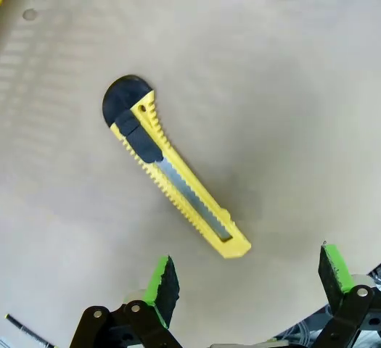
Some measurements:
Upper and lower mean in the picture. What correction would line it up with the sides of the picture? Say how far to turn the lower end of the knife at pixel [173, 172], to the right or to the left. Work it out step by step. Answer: Ends: lower [240, 257]; upper [110, 84]
Result: turn it 37 deg left
